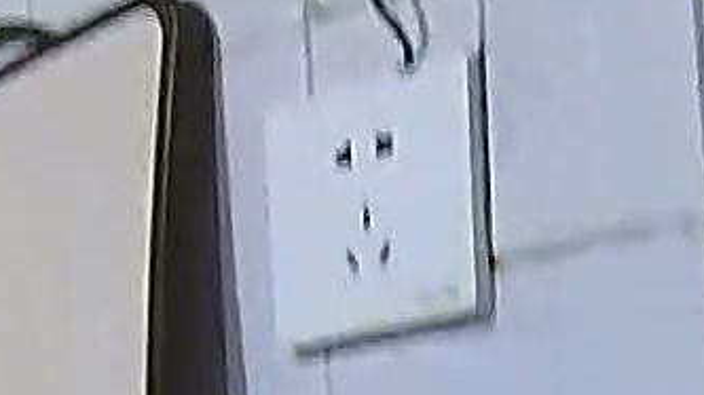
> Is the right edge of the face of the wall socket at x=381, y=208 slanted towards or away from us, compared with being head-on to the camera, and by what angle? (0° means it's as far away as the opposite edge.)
40° towards us
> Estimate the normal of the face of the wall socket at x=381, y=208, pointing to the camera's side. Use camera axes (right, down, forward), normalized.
x=-0.66, y=-0.09, z=-0.75
